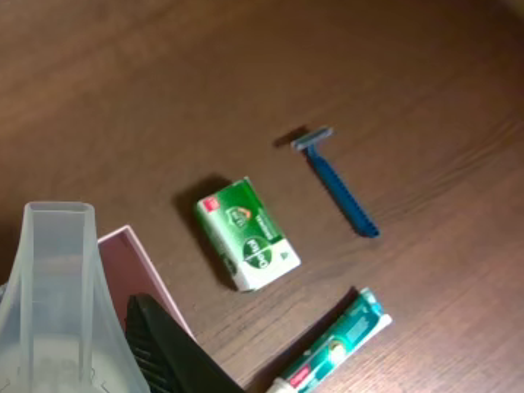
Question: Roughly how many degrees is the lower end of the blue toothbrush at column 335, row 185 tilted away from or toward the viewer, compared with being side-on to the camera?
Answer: 0°

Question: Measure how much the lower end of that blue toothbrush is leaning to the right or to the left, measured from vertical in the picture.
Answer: 36° to the right

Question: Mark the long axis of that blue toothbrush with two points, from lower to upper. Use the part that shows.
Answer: column 372, row 237 and column 300, row 137

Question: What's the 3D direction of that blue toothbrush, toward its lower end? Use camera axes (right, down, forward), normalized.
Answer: x=0.52, y=0.86, z=-0.04

